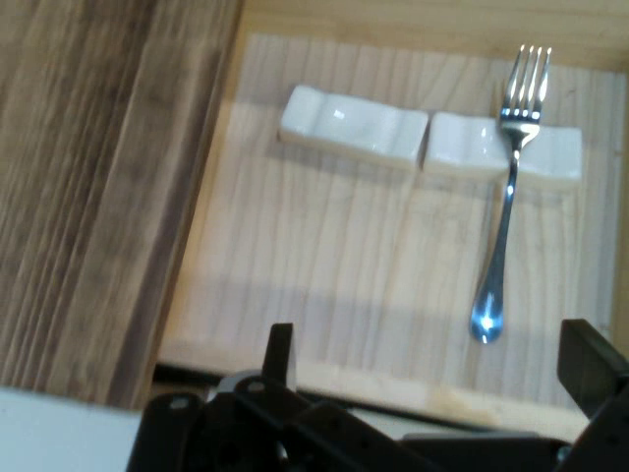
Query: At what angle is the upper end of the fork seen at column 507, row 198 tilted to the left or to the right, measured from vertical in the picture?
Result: right by 10°
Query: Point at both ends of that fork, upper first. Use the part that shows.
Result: column 534, row 46 and column 483, row 343
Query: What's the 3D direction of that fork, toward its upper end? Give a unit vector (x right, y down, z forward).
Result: (0.18, -0.98, 0.04)
